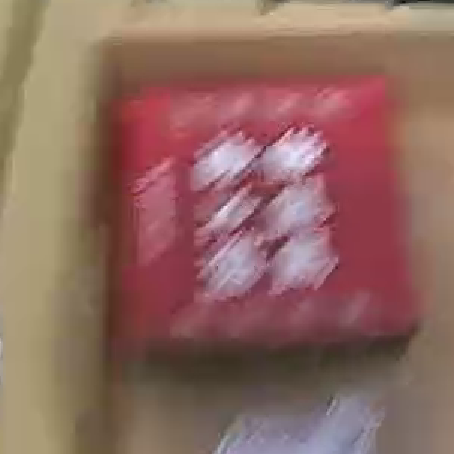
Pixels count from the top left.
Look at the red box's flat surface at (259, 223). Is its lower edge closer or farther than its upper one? Closer.
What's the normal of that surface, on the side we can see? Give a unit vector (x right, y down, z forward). [-0.01, -0.37, -0.93]
